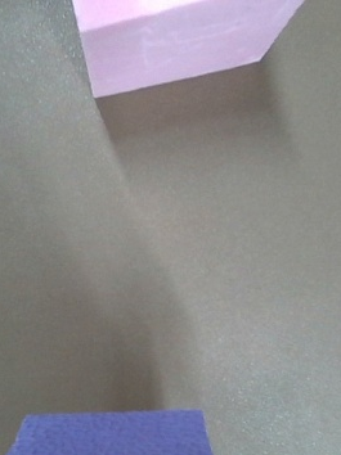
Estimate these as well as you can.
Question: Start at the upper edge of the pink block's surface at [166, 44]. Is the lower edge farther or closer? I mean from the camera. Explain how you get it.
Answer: Normal (right, down, forward): (0.21, 0.98, -0.03)
Result: farther

